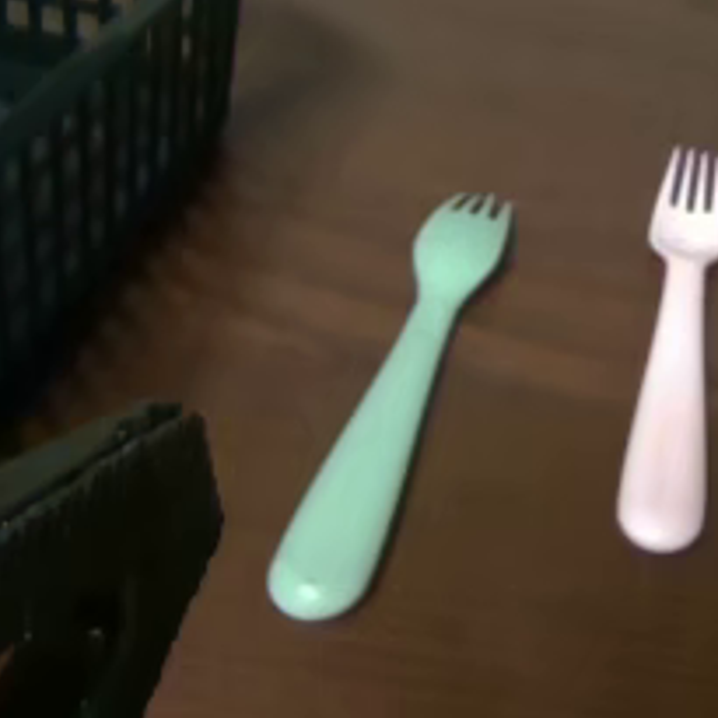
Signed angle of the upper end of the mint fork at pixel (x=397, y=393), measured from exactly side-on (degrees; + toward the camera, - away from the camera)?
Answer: -41
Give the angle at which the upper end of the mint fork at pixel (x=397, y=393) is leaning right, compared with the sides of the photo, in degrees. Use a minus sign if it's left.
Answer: 23
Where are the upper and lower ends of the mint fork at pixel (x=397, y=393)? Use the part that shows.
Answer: (x=482, y=192) and (x=301, y=619)
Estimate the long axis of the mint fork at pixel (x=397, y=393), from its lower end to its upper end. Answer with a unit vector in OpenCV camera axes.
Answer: x=0.31, y=-0.70, z=0.65
